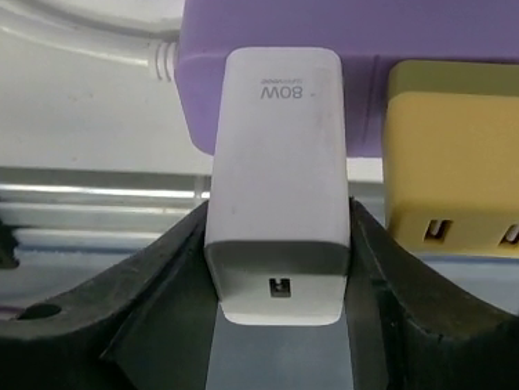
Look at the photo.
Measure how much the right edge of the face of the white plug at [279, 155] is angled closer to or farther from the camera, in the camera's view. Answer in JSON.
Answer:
{"direction": "closer", "degrees": 3}
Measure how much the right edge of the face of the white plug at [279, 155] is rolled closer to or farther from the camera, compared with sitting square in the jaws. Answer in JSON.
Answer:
{"direction": "none", "degrees": 0}
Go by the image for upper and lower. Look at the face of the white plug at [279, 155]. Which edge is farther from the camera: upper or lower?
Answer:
Upper.
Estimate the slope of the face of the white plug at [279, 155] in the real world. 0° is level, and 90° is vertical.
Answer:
86°.
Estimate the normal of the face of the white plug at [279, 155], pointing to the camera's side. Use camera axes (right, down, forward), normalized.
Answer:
[-0.07, -0.44, -0.89]
